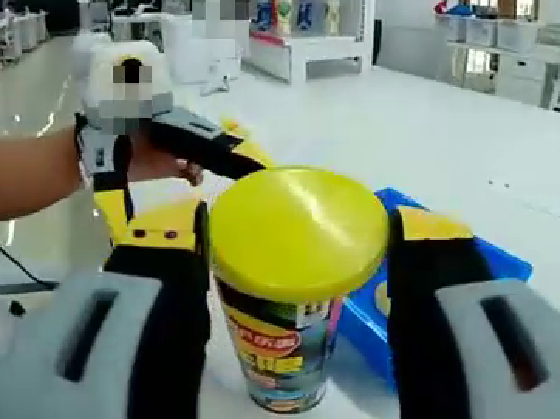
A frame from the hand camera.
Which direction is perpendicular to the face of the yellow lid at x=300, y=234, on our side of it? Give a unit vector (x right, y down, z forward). x=0.03, y=-0.71, z=-0.70
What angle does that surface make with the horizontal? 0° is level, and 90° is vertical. 7 degrees.
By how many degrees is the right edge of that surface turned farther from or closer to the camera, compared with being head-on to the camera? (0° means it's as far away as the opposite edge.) 4 degrees farther.
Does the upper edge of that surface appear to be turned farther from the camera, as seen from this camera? Yes.
